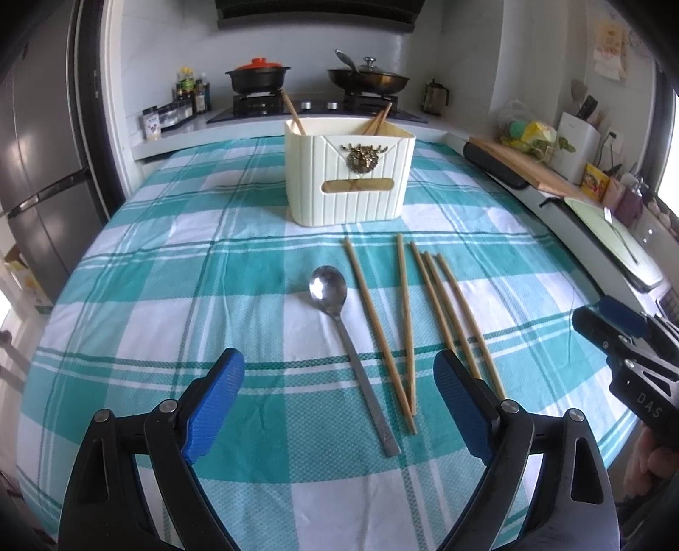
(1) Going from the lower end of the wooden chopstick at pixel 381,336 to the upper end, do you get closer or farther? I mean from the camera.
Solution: farther
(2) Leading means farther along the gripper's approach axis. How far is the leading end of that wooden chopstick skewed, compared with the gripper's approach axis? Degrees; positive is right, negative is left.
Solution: -12
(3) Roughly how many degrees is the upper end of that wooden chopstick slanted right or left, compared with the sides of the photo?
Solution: left by 19°
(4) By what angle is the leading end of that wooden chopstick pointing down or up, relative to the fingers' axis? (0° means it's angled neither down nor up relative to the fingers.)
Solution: up by 30°
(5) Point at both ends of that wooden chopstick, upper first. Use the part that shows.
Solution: 345,237 and 413,434
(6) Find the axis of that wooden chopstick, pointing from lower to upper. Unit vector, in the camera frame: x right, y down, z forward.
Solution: x=-0.20, y=-0.68, z=0.70
